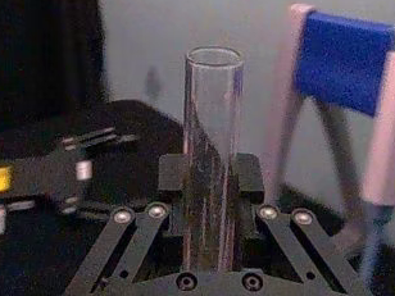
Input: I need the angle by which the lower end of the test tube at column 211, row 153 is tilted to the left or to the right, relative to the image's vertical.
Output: 1 deg to the right
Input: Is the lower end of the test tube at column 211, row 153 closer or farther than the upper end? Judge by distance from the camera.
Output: Farther
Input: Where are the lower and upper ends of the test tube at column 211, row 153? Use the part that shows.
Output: column 212, row 271 and column 210, row 48
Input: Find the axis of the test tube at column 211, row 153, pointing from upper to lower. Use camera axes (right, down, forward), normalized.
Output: (0.01, 0.92, 0.40)
